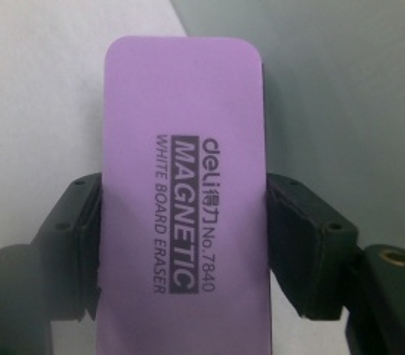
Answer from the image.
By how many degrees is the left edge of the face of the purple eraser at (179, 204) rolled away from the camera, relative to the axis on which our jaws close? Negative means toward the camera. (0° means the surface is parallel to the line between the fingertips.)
1
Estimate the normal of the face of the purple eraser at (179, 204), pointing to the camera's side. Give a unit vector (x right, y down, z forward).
x=0.14, y=-0.07, z=-0.99
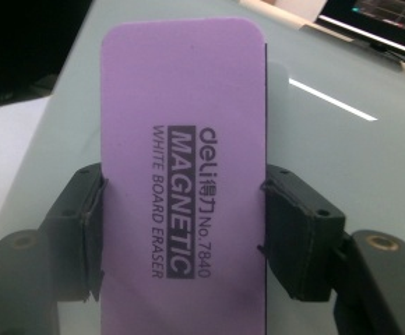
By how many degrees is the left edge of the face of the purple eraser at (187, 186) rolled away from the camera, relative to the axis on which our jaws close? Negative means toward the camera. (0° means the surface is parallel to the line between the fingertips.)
6
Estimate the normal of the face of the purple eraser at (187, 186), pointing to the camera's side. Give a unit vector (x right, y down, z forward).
x=0.07, y=0.01, z=-1.00
